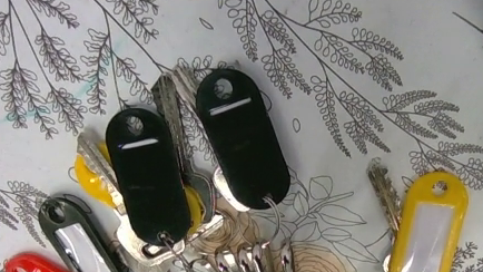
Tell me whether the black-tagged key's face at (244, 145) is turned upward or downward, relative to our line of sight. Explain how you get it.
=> Normal (right, down, forward): [-0.15, 0.16, -0.98]
Result: downward
